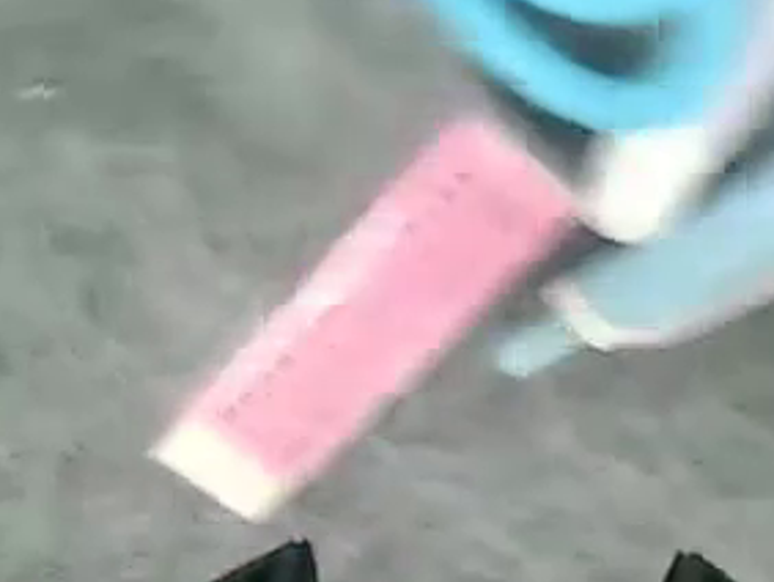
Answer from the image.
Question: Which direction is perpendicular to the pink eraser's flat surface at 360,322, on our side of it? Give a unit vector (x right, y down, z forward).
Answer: (-0.05, 0.40, -0.92)

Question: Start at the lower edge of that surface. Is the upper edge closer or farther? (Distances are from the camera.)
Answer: Closer

